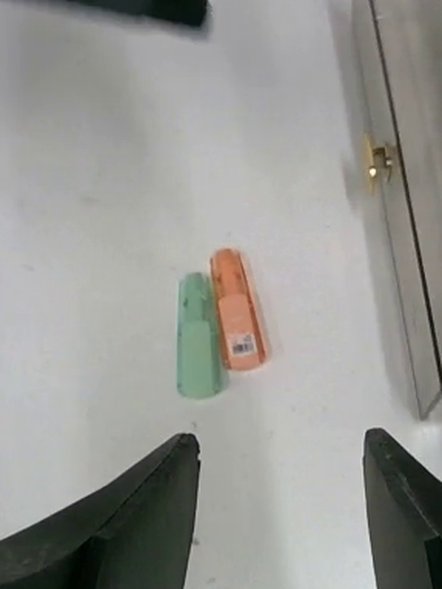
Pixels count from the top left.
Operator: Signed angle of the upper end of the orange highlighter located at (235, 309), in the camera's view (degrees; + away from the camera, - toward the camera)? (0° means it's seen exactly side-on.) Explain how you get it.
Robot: Ends: upper (223, 248); lower (247, 370)
Axis, lower to upper (right, down, forward): (-0.16, -0.85, 0.50)
Result: 28
